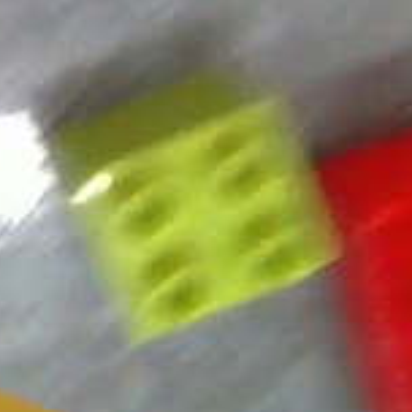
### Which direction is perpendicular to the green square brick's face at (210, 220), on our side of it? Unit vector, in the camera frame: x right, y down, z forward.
(0.37, 0.38, -0.85)

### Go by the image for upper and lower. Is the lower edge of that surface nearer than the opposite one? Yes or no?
no

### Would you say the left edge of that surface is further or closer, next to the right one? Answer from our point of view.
closer

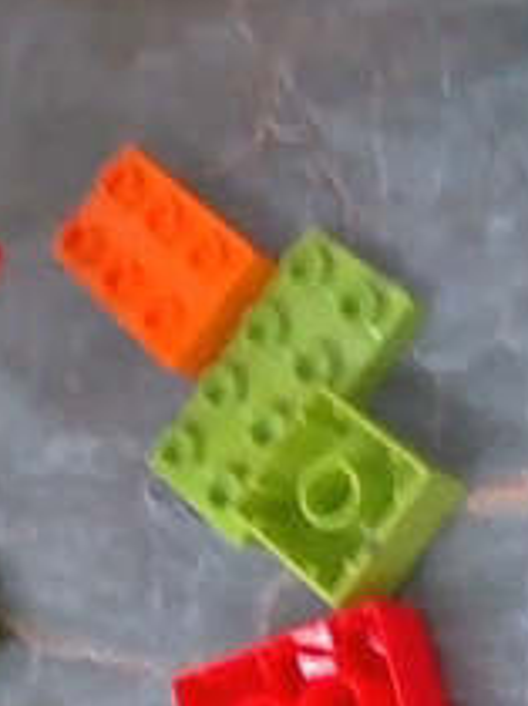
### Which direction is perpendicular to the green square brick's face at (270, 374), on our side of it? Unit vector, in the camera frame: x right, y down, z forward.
(-0.49, -0.26, -0.83)

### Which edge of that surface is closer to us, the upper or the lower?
lower

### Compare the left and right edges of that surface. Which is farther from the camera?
left

